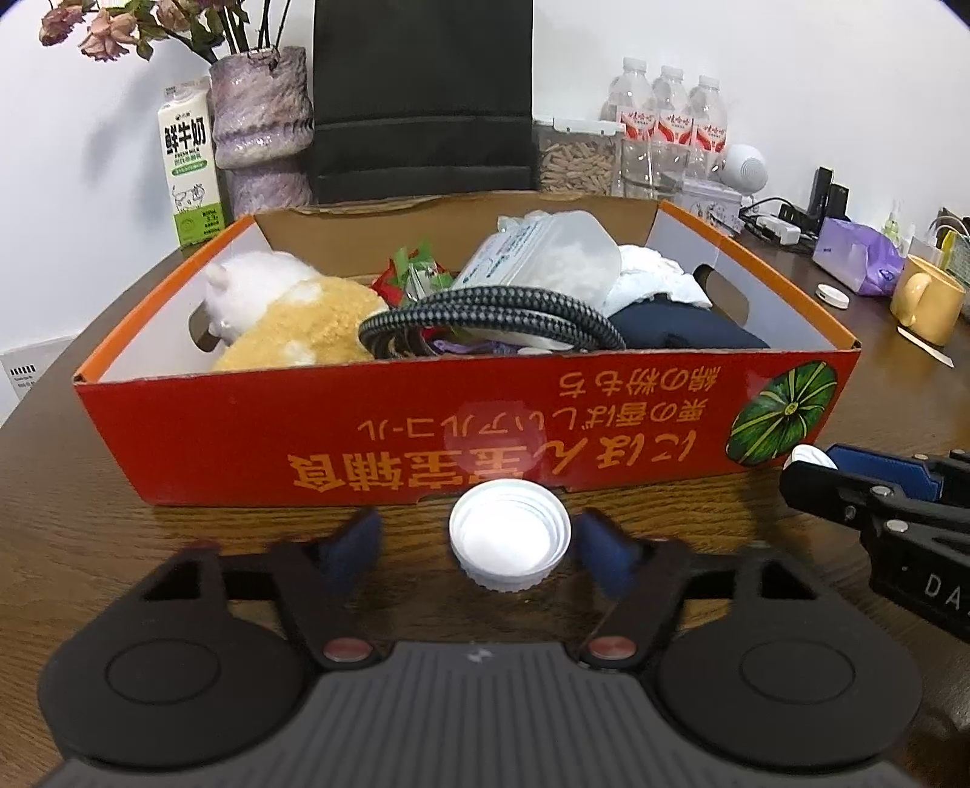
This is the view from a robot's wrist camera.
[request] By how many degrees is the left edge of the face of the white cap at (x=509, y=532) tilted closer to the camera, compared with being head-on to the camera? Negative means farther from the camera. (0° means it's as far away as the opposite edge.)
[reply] 5
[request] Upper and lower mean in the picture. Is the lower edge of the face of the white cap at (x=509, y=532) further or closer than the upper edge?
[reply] closer
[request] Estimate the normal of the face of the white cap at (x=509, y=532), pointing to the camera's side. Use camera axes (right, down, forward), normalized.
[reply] [0.04, -0.70, -0.72]
